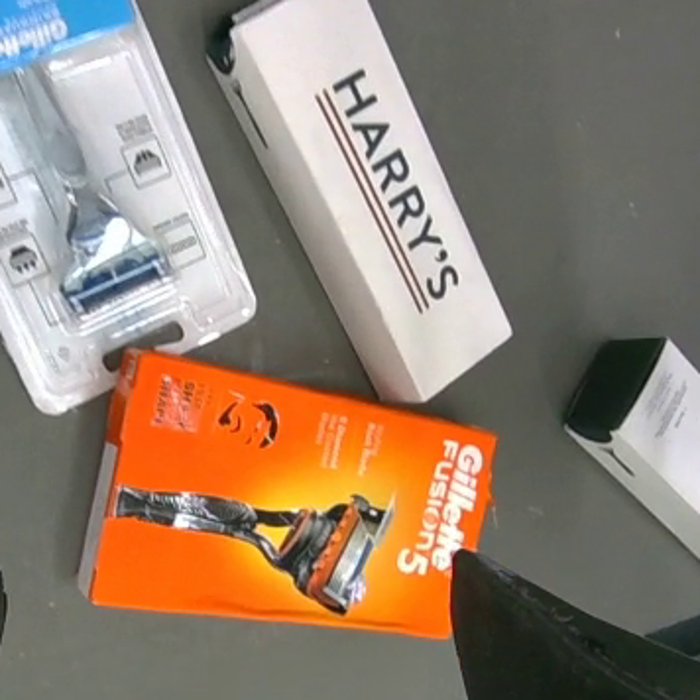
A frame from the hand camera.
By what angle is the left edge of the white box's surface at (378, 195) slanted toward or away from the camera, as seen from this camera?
32° toward

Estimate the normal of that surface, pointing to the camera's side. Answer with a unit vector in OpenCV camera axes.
x=0.49, y=-0.01, z=-0.87

